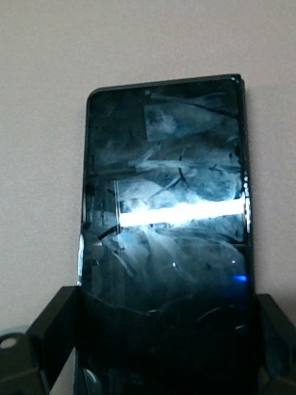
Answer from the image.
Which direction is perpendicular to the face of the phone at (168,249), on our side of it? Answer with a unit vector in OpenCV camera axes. x=-0.25, y=-0.16, z=-0.96
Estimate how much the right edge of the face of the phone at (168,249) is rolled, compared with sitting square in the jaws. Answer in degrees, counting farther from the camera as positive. -8
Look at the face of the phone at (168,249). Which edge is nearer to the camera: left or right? The right edge
